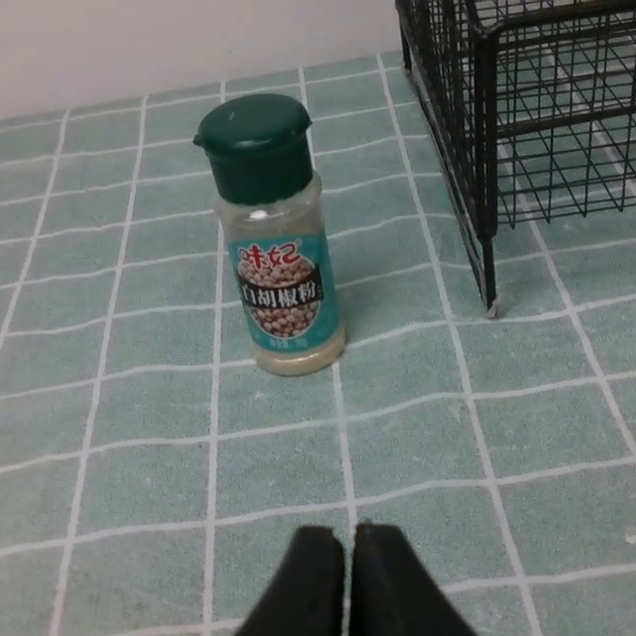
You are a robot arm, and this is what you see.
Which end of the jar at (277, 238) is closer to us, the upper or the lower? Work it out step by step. Ends: upper (246, 95); lower (307, 373)
Axis, lower to upper (right, down, forward): [-0.15, -0.77, -0.61]
Result: Upper.
